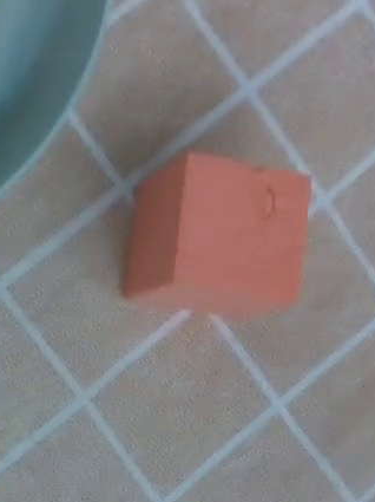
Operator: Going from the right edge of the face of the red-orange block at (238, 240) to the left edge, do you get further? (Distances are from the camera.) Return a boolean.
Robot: false
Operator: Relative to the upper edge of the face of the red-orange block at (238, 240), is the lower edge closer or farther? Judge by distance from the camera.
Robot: closer
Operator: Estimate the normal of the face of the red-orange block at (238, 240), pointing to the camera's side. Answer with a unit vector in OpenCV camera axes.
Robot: [0.43, -0.14, -0.89]
